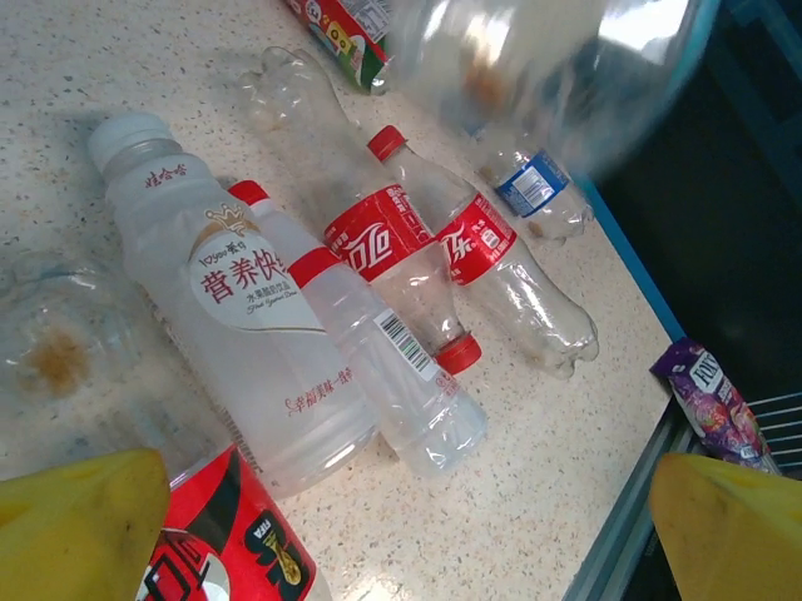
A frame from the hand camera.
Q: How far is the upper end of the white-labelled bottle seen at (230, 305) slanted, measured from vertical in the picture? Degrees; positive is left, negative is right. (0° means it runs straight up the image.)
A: 32
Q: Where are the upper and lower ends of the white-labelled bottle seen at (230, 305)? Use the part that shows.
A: (115, 118) and (333, 471)
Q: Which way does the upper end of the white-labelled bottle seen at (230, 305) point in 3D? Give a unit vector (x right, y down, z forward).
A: (-0.54, -0.84, 0.06)
